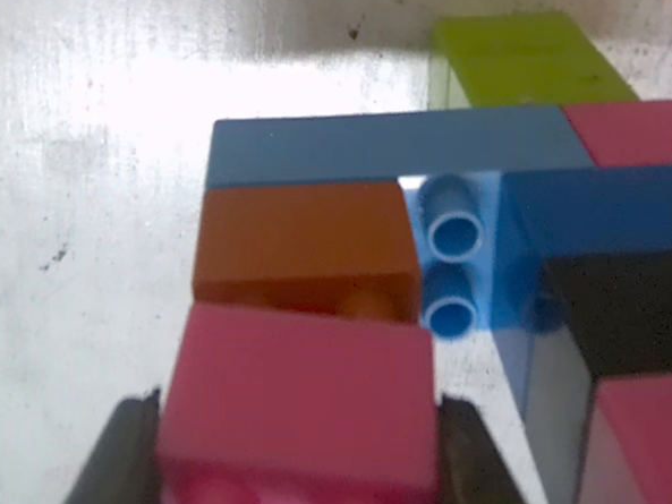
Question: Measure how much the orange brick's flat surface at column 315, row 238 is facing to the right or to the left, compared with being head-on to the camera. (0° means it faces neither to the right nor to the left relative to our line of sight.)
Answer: To the left by 5°

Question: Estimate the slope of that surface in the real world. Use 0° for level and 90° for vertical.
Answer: 86°

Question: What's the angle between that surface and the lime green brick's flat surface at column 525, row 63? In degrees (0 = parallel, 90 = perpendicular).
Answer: 4°

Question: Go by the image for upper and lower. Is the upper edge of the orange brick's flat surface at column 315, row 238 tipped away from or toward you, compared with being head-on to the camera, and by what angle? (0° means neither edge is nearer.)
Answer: Away from me by 47°

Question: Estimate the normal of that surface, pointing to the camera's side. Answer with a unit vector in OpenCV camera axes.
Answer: x=-0.05, y=-0.72, z=-0.70

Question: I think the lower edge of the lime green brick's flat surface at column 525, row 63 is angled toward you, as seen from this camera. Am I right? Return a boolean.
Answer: True

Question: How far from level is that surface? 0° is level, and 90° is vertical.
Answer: 82°

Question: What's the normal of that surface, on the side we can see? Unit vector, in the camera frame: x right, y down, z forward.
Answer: x=0.01, y=-0.68, z=-0.74

